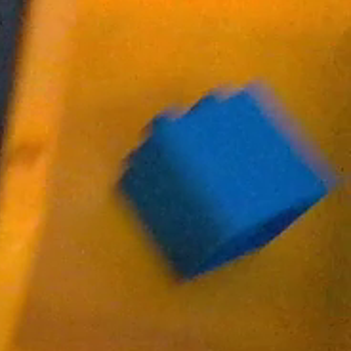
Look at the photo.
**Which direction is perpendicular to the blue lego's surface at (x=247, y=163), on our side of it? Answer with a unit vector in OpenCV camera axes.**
(0.33, -0.51, -0.79)

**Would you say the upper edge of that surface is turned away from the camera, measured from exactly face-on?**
yes

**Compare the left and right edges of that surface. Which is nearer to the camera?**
left

